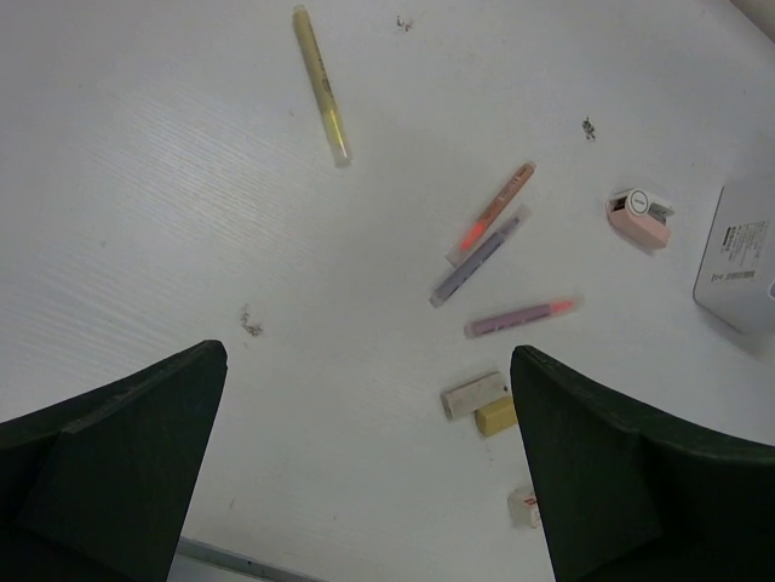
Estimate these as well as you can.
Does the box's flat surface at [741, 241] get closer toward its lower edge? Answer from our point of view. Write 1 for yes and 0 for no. 1
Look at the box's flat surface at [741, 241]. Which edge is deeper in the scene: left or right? Left.
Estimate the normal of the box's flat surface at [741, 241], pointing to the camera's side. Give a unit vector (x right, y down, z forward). (-0.85, -0.47, -0.26)
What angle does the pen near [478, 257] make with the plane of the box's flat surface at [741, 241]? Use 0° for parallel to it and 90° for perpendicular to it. 22 degrees.
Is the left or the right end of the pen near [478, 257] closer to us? Left.
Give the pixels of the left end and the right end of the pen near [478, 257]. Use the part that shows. [432, 304] and [527, 209]
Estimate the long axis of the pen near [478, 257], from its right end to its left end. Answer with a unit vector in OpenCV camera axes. (-0.69, 0.64, -0.35)
